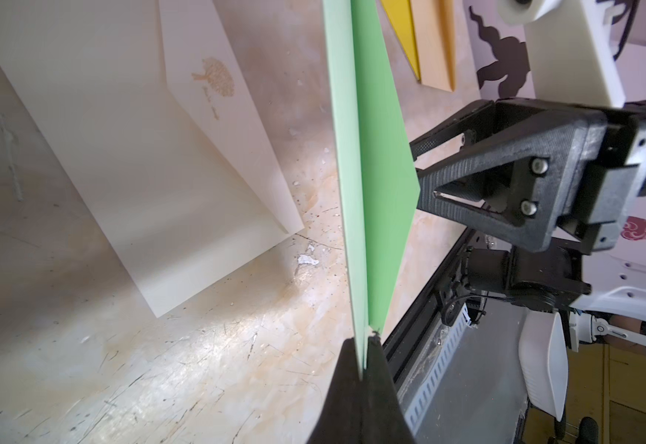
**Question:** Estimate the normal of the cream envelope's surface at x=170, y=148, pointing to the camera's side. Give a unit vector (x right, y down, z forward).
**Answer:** [0.59, -0.01, -0.81]

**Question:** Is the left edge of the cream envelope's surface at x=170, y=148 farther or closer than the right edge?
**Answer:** closer

